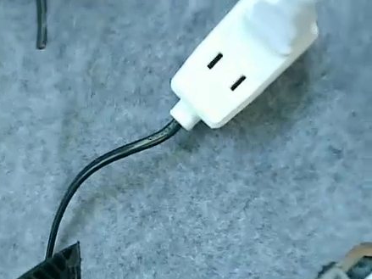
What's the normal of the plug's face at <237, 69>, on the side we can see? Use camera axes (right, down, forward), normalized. (-0.15, 0.08, -0.99)
